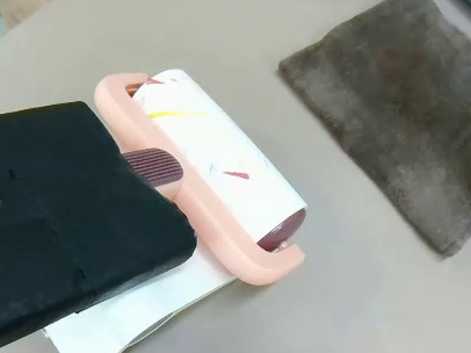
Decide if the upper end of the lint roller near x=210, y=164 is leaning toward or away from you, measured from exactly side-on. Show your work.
Ends: upper x=123, y=61; lower x=290, y=272
Axis, lower to upper (right, down, forward): [-0.60, -0.76, 0.25]
Result: Away.
